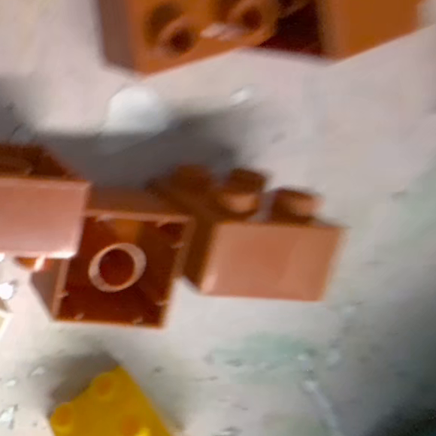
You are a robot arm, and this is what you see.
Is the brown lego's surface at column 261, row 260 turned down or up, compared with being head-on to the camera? down
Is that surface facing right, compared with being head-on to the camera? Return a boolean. true
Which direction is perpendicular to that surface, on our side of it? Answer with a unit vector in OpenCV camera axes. [0.52, 0.40, -0.76]
